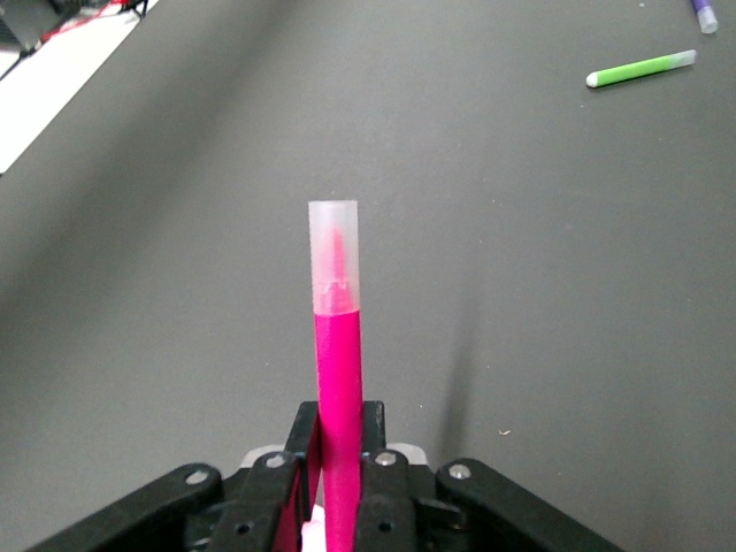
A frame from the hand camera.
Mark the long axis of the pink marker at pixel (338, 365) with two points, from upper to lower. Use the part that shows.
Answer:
(333, 201) and (344, 551)
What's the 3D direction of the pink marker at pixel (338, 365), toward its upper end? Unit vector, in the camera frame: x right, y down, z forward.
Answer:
x=-0.03, y=-1.00, z=0.01
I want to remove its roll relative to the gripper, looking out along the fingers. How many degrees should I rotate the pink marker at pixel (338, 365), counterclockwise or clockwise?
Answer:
Turn it CW by 1°
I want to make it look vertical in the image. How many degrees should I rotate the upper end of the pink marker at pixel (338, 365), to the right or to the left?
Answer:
Turn it right by 2°
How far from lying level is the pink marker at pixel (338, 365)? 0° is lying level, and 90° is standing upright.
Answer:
31°
